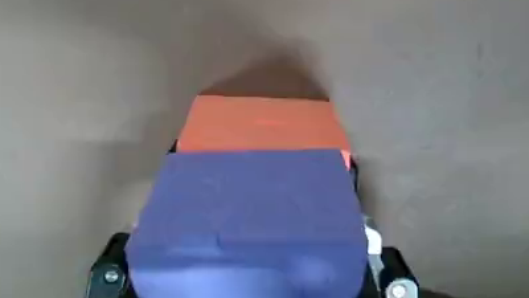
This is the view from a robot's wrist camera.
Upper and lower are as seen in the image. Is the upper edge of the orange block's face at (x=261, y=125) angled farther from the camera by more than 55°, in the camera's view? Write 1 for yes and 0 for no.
1
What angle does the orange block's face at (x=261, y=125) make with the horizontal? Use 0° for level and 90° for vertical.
88°
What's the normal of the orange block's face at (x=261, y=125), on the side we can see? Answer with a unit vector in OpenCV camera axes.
(0.06, -0.91, -0.41)
